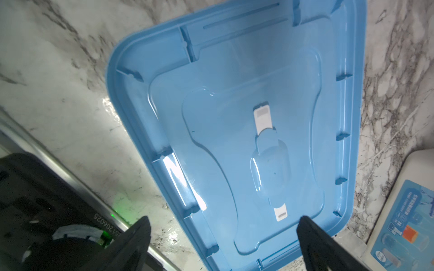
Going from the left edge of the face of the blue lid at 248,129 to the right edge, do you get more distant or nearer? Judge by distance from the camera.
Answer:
More distant.
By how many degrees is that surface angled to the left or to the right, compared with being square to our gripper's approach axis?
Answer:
To the right by 15 deg.
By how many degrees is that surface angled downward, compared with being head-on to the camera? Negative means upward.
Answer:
18
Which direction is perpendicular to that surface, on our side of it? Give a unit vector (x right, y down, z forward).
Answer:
[0.23, 0.31, -0.92]
